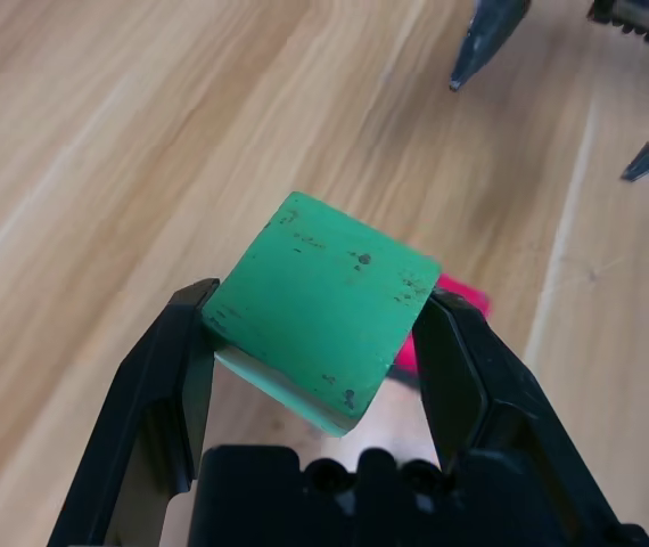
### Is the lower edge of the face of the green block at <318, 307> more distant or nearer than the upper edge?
nearer

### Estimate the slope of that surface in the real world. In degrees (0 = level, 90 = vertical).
5 degrees

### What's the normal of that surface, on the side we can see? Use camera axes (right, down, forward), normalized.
x=0.09, y=-0.46, z=-0.88

